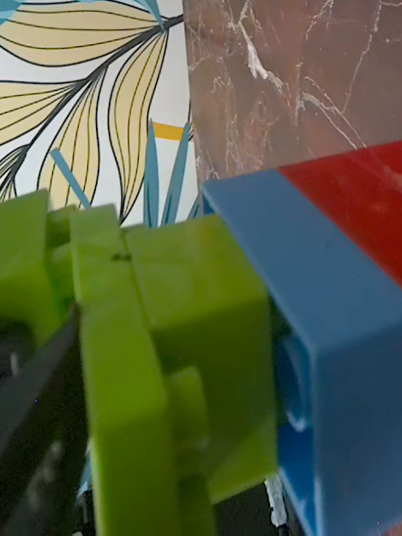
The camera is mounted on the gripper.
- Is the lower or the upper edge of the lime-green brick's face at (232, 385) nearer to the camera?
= Upper.
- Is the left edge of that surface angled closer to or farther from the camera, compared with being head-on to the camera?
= Closer.
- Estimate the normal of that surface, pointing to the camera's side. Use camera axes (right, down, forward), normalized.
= (0.19, 0.45, -0.87)
